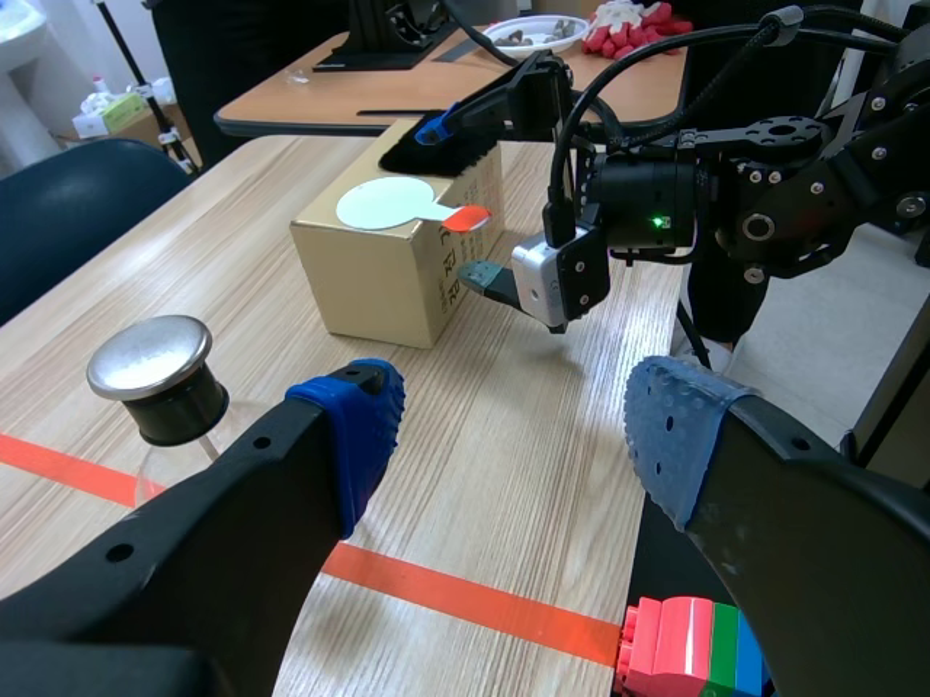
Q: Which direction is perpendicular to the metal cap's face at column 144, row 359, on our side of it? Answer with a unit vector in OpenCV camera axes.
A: [-0.07, -0.72, -0.69]
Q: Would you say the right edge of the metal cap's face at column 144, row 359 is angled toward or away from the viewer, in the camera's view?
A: toward
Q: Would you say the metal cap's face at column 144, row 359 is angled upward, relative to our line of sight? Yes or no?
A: yes
